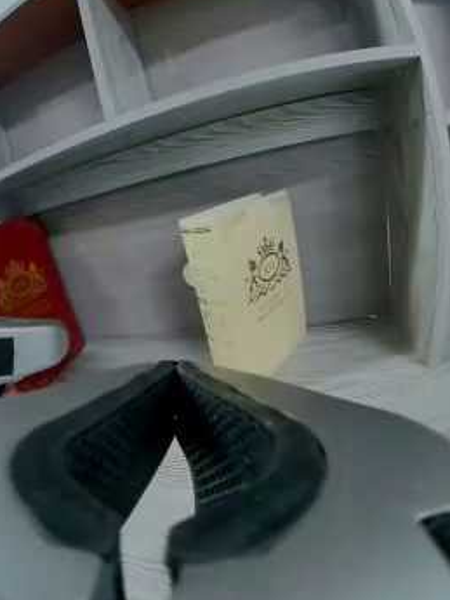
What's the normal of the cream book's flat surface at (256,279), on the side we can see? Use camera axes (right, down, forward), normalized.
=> [0.73, 0.20, -0.65]
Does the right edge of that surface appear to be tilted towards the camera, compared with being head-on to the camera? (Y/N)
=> N
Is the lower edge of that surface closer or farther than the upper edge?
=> farther
